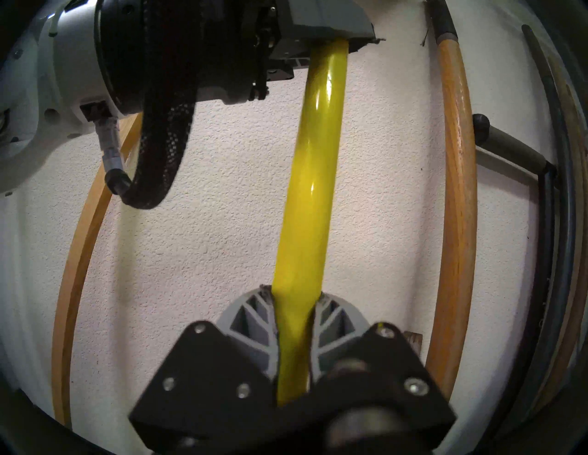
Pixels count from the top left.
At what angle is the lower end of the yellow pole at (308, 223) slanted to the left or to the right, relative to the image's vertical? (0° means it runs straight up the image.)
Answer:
7 degrees left
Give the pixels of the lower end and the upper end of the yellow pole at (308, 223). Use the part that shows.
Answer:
(284, 405) and (329, 38)
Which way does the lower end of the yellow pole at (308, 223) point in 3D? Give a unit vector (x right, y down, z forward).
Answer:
(-0.13, 0.99, -0.04)
